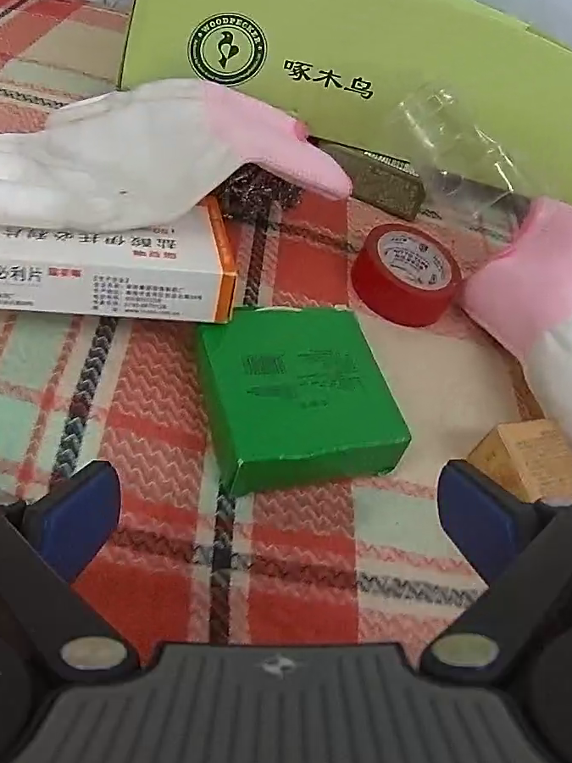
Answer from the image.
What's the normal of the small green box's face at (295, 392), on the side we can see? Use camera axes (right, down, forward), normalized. (0.25, -0.62, -0.74)
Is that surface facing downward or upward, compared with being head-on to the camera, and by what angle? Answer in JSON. {"direction": "up", "degrees": 39}
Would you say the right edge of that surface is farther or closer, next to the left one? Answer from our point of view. farther
